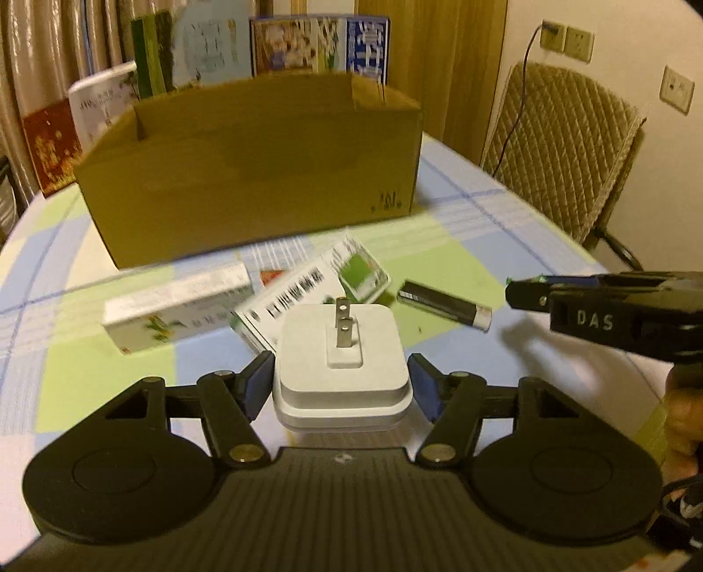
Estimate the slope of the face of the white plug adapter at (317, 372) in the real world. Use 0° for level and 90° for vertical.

8 deg

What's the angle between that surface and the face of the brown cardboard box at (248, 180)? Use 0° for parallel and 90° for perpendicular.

80 deg

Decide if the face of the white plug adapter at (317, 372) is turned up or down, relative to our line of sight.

up

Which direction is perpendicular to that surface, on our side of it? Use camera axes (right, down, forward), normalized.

(0.05, -0.81, -0.59)

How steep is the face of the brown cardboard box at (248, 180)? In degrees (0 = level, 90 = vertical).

87 deg

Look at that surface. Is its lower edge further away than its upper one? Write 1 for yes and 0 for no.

1

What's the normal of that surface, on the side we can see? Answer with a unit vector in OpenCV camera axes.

(0.31, 0.71, -0.64)

